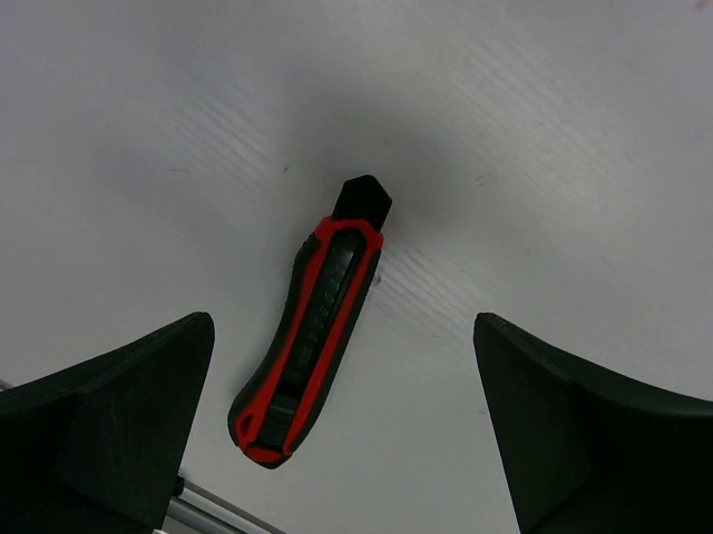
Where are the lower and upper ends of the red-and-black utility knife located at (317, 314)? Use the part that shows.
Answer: (252, 461) and (377, 179)
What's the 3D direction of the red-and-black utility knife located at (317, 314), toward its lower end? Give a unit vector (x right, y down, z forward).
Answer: (-0.39, 0.86, 0.34)
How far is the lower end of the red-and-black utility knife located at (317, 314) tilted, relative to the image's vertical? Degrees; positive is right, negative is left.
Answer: -24
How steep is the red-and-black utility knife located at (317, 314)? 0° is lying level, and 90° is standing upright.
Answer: 1 degree
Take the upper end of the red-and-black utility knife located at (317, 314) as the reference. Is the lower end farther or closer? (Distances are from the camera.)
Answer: farther
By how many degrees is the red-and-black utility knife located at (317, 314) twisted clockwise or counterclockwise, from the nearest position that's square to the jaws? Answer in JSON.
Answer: {"direction": "clockwise", "degrees": 27}
